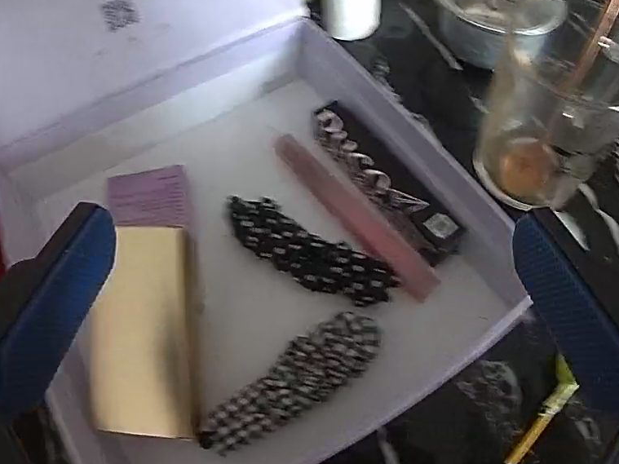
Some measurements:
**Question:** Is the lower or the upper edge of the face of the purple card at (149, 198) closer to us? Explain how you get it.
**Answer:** Normal (right, down, forward): (-0.04, -0.43, -0.90)
Result: Lower.

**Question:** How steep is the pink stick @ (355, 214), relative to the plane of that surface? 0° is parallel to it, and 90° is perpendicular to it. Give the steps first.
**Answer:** Ends: left (278, 136); right (434, 290)
Axis, right to left (right, down, forward): (-0.62, -0.69, 0.38)
Other normal: (-0.04, -0.43, -0.90)
Result: 1°.

